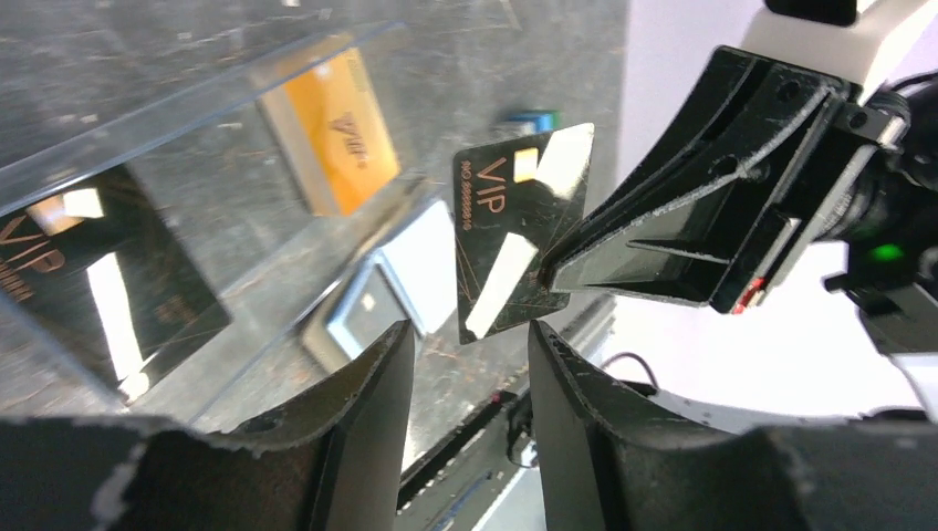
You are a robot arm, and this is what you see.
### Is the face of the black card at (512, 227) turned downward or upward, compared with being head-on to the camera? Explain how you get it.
Normal (right, down, forward): (0.49, 0.42, -0.76)
Result: Downward

